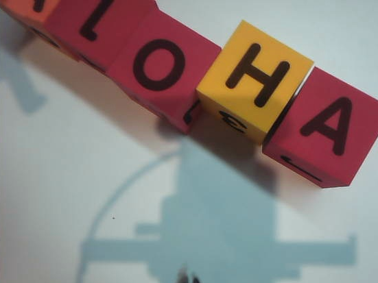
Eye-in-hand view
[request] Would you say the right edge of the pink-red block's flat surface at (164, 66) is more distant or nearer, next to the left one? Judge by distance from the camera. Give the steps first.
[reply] Normal (right, down, forward): x=-0.14, y=-0.16, z=-0.98
Result: nearer
